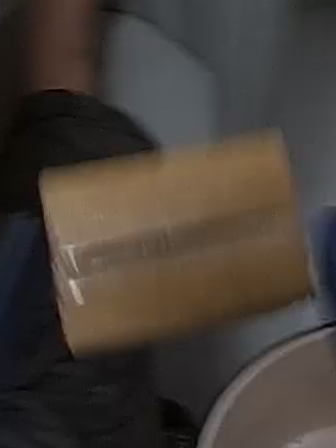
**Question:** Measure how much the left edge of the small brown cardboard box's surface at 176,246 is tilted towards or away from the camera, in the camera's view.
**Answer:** Towards by 5°.

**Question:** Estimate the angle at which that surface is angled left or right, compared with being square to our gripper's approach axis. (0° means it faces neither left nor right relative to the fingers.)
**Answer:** Right by 6°.

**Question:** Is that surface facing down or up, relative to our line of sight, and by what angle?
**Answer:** Up by 12°.

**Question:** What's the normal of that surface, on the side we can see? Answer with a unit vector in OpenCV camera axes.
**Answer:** (0.07, -0.25, -0.97)

